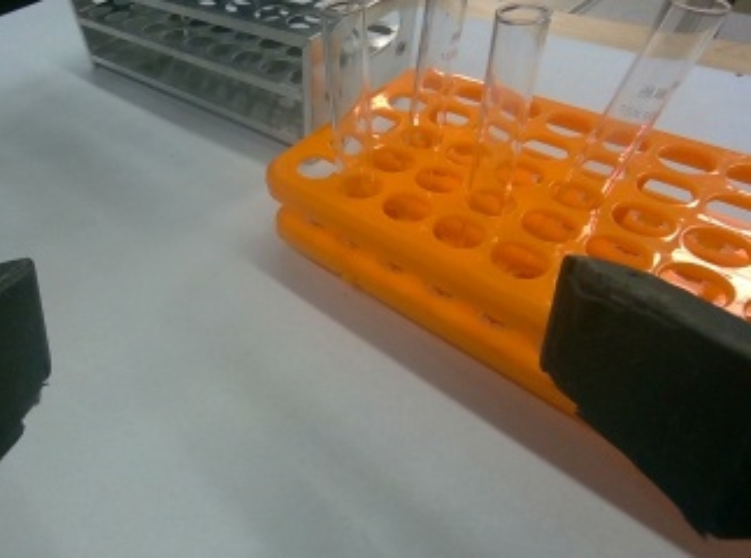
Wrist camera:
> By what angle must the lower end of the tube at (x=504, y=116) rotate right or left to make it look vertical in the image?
Turn it right by 12°.
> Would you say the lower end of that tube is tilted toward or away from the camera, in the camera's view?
Away.
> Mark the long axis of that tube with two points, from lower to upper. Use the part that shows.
(x=483, y=214) and (x=527, y=5)
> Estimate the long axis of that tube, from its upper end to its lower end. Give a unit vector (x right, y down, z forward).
x=0.00, y=0.64, z=0.77
